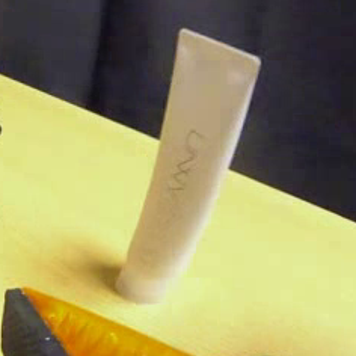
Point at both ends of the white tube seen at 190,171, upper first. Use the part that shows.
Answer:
218,33 and 140,304
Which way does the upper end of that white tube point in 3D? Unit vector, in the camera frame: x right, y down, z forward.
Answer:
[0.21, -0.87, -0.44]
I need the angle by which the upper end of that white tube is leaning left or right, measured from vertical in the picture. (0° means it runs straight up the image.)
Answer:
Right by 16°.
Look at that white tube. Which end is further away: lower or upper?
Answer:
Lower.
